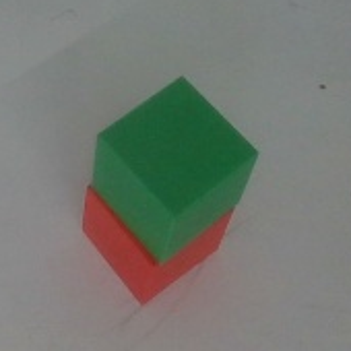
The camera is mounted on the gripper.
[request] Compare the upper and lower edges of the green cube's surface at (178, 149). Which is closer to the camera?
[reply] The lower edge.
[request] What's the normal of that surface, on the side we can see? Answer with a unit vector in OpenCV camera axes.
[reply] (0.10, -0.44, -0.89)
